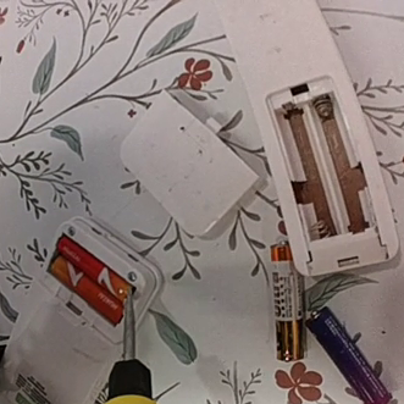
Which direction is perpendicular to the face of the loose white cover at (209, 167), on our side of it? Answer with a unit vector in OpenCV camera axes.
x=-0.39, y=0.00, z=-0.92
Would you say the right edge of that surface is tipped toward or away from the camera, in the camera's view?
toward
